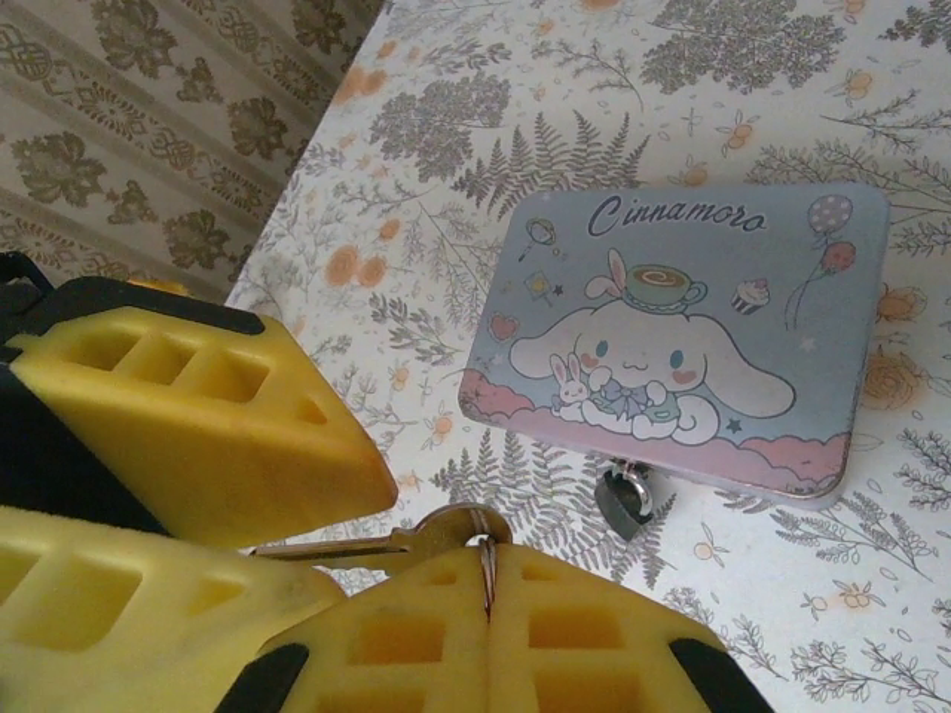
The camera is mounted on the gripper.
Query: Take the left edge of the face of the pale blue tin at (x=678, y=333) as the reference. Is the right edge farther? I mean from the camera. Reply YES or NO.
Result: NO
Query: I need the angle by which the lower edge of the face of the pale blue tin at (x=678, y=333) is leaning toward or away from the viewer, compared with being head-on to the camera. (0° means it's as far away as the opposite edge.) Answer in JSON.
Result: {"direction": "toward", "degrees": 20}
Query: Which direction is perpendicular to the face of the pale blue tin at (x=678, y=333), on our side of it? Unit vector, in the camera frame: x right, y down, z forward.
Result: (-0.54, -0.30, -0.79)
